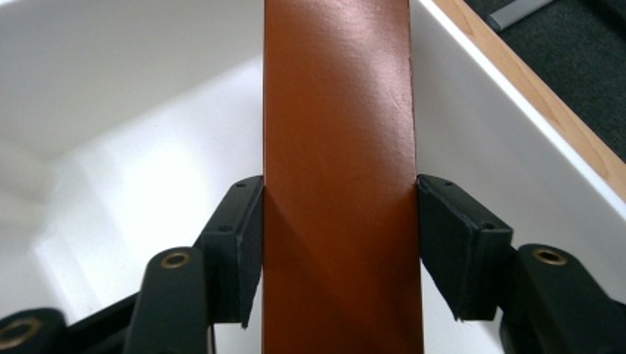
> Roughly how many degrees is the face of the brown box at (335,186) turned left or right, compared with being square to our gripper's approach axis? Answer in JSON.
{"direction": "right", "degrees": 1}
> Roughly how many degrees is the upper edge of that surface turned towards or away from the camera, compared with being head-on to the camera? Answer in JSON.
{"direction": "away", "degrees": 5}
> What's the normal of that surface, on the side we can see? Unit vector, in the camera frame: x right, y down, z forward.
[0.02, -0.11, -0.99]
